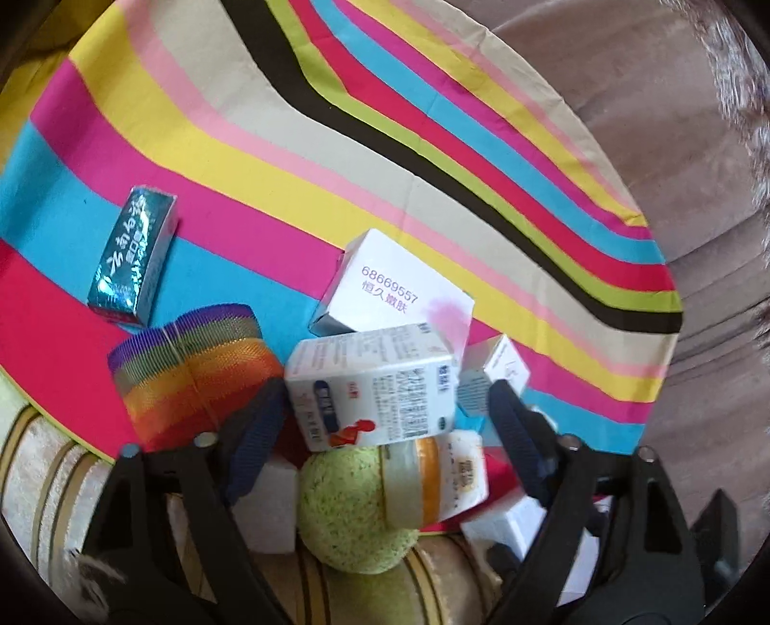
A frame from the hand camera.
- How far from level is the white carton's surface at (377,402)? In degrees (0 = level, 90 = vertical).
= 43°.
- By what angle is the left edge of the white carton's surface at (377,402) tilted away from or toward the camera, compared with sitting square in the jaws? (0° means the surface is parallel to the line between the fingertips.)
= Toward the camera by 4°.
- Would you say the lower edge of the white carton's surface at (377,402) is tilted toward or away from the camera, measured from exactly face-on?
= Away from the camera.
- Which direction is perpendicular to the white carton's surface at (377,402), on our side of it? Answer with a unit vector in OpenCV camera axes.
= (0.08, 0.26, -0.96)
